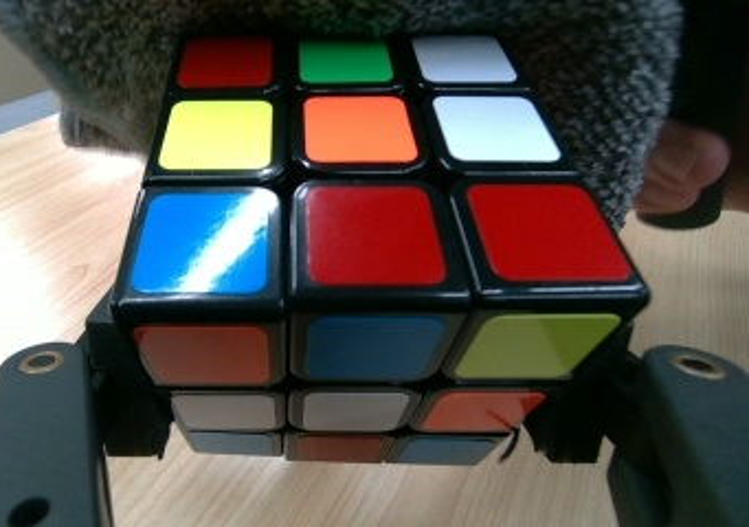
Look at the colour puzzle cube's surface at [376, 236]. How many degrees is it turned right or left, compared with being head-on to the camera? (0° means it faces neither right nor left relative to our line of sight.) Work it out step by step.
Normal (right, down, forward): (0.13, -0.54, -0.83)
Result: 10 degrees right
